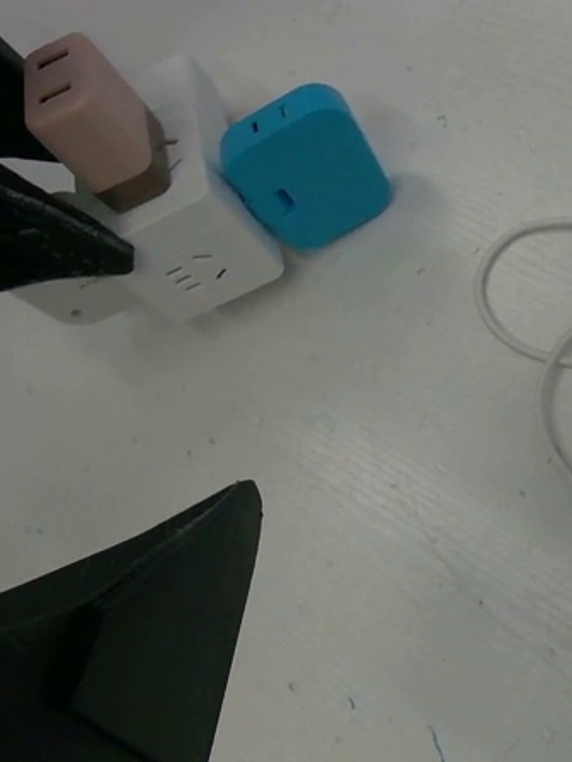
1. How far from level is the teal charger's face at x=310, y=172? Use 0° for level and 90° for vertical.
78 degrees
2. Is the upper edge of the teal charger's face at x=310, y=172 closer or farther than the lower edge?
Closer
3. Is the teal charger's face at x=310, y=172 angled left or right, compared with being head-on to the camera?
Right
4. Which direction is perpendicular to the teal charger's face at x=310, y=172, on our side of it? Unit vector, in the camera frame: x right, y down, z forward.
(0.25, 0.80, -0.54)
